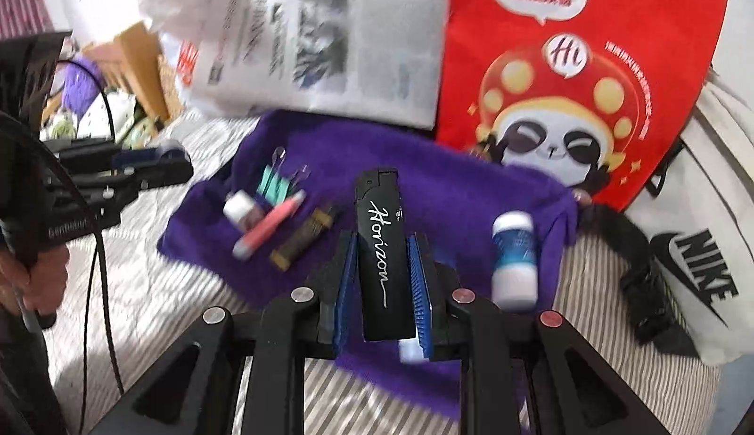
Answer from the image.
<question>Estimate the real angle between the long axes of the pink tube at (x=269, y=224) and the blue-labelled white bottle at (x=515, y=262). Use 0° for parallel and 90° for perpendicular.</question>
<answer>24°</answer>
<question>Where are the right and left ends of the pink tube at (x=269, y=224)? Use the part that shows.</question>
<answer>(x=305, y=192) and (x=235, y=257)</answer>
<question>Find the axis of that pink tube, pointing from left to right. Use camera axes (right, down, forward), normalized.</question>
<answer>x=0.61, y=-0.69, z=0.39</answer>
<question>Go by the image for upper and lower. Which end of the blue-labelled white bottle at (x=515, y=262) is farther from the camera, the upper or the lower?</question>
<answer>upper</answer>
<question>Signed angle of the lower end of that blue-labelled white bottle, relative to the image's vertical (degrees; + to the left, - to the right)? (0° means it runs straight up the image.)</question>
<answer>0</answer>
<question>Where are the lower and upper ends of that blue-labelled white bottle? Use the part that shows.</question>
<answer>(x=514, y=312) and (x=514, y=211)</answer>
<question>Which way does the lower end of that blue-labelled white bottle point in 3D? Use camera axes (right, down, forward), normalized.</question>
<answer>x=-0.25, y=0.81, z=-0.53</answer>
